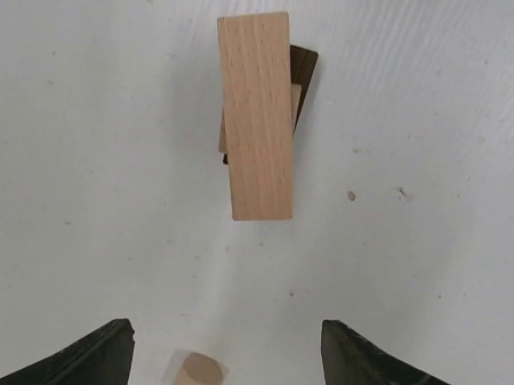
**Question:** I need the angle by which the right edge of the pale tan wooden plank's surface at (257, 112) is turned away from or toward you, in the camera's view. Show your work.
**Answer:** Normal (right, down, forward): (-0.12, 0.26, -0.96)
Result: 7 deg toward.

